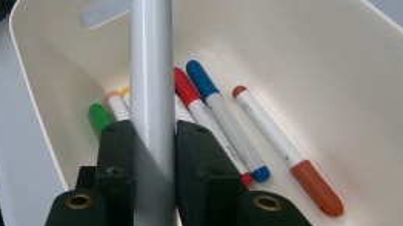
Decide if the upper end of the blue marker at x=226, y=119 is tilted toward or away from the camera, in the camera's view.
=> away from the camera
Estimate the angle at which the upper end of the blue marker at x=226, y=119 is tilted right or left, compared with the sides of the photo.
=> left by 32 deg
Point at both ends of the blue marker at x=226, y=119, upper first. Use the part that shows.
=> x=189, y=61 and x=265, y=180
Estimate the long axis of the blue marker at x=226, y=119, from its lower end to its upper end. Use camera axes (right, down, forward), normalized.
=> x=-0.48, y=-0.81, z=0.33
